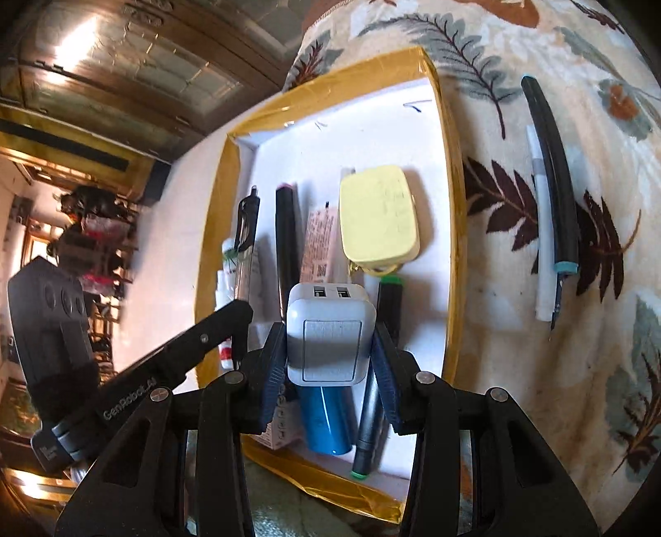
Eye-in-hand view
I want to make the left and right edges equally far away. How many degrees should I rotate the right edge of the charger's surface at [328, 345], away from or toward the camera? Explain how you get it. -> Normal (right, down, forward): [0.03, 0.23, -0.97]
Result: turn it 1° toward the camera
